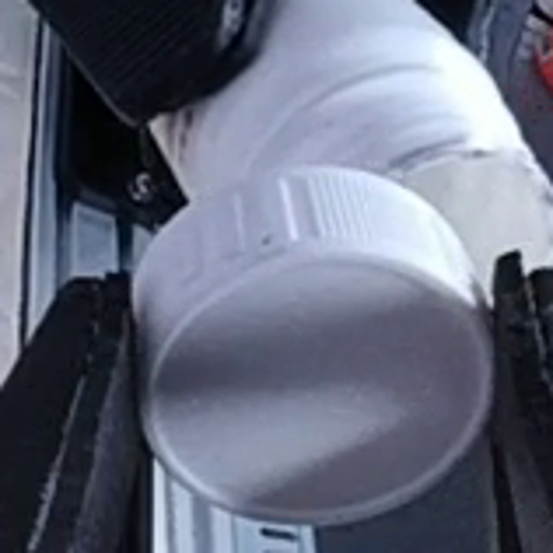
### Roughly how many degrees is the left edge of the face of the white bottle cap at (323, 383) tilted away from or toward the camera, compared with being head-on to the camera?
toward by 4°

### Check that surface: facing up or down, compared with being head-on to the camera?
down

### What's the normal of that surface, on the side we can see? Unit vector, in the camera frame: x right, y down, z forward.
x=0.02, y=0.57, z=-0.82

